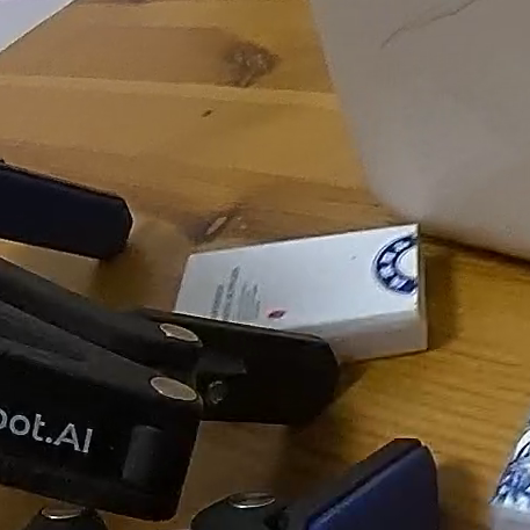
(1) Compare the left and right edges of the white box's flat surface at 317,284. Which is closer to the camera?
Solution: right
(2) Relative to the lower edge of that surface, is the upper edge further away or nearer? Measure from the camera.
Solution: further away
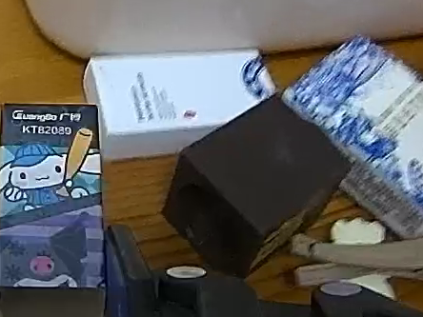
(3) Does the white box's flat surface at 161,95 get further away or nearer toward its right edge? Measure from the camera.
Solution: further away
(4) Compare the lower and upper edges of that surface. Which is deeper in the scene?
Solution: upper
